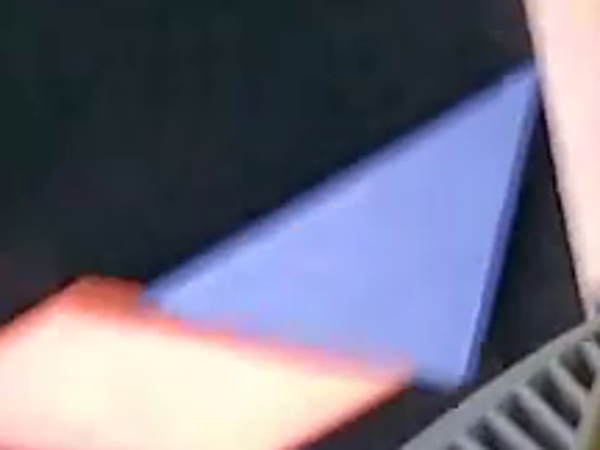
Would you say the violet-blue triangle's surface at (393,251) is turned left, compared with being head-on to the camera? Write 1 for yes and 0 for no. 1
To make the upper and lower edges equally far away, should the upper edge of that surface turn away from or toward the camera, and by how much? turn it 21° away from the camera
